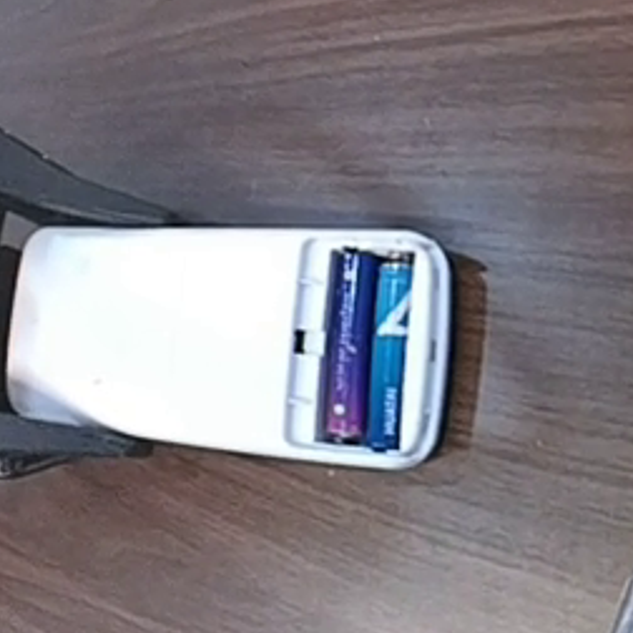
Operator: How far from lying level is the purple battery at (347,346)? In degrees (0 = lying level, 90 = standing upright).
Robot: 3 degrees
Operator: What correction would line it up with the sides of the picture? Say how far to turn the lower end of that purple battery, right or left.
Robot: turn it 5 degrees right
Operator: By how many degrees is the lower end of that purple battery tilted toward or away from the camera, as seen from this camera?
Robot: 5 degrees toward
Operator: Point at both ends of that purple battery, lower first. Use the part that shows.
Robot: (340,443) and (358,250)
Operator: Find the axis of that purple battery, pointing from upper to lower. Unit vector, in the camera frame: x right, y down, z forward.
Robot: x=-0.11, y=0.99, z=-0.11
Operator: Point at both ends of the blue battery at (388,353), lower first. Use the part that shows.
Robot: (381,451) and (398,256)
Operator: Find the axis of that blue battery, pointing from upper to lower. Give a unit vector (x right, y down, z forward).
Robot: x=-0.12, y=0.99, z=-0.11
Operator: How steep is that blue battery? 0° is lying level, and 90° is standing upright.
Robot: 3 degrees
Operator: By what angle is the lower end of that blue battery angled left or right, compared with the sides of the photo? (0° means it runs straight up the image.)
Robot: 5 degrees left
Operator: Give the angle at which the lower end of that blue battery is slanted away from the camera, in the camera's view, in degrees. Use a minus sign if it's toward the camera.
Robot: -4
